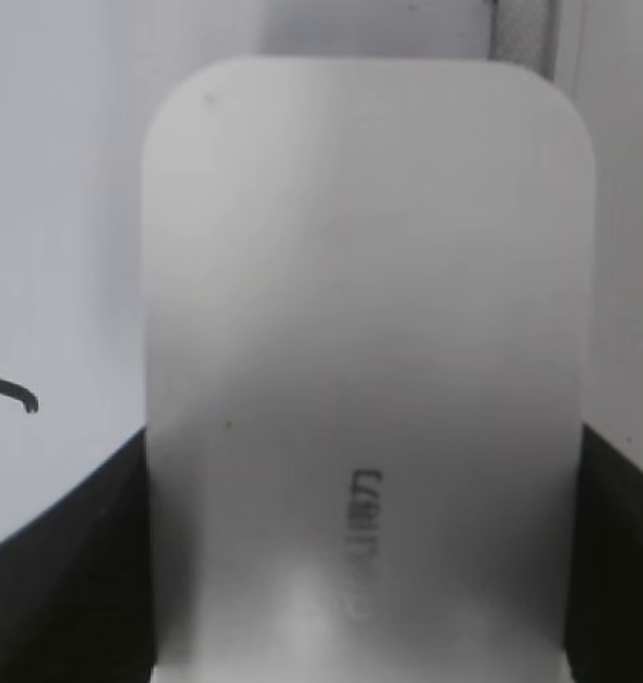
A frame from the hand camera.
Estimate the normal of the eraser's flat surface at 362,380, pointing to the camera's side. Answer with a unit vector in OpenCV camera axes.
(-0.04, 0.15, -0.99)
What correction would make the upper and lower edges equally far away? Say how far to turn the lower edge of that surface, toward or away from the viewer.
turn it toward the viewer by 12 degrees
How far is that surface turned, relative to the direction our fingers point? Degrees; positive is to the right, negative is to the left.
0
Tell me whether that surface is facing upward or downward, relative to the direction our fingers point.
upward
